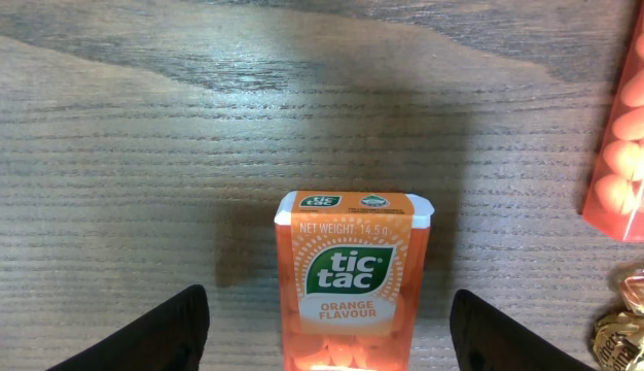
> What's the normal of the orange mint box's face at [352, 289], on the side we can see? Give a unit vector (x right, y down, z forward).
[-0.02, 0.35, -0.94]
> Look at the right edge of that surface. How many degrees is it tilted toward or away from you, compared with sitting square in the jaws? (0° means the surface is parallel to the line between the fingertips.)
3 deg away from me.
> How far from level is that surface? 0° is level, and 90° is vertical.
2 deg.
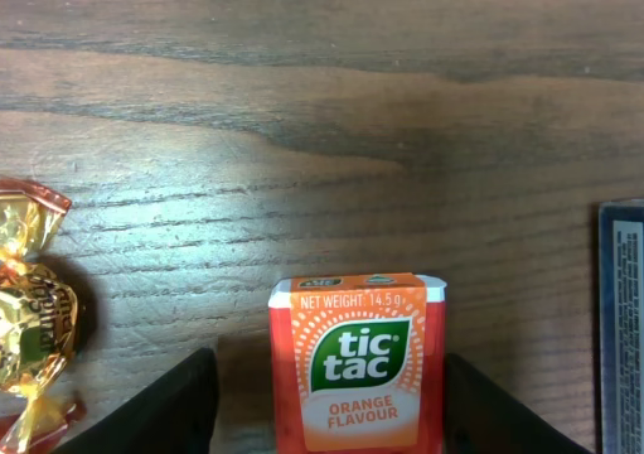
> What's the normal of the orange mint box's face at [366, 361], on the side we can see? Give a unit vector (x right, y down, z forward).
[0.06, 0.02, -1.00]
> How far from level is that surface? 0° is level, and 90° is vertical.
2 deg.
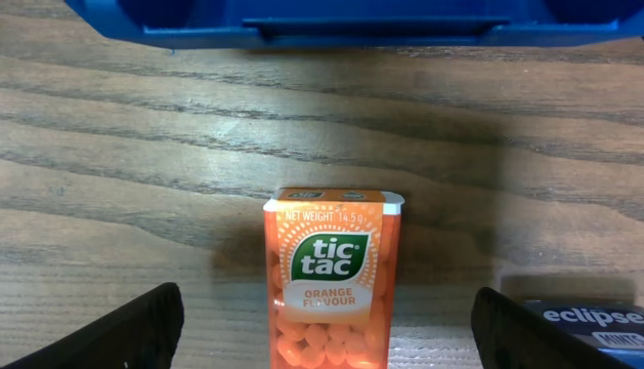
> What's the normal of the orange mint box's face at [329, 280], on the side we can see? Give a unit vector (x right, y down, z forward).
[-0.04, 0.21, -0.98]
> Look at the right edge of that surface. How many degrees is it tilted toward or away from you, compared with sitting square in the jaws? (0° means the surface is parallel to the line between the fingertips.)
1 deg away from me.
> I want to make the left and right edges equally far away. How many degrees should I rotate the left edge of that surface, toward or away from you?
Turn it 1 deg toward me.
